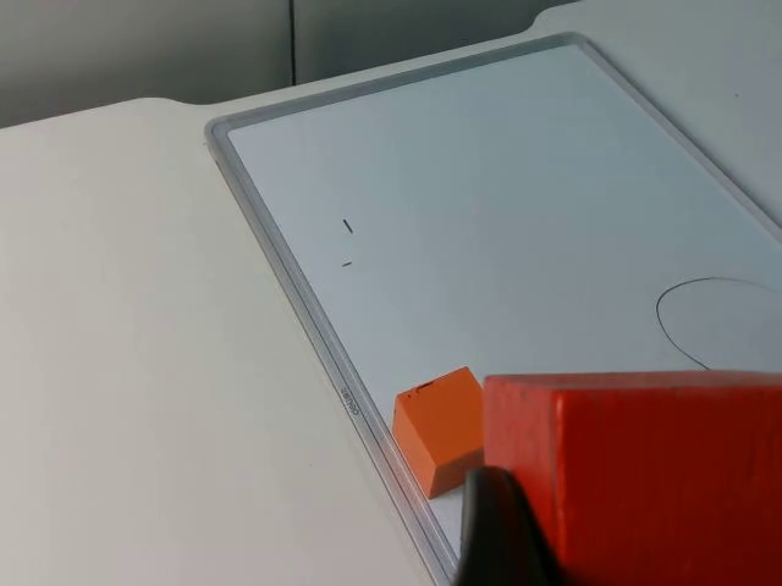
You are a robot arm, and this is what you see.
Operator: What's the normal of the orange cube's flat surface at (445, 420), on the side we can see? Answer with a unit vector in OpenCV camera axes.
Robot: [0.03, -0.59, -0.81]
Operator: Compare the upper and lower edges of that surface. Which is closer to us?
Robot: lower
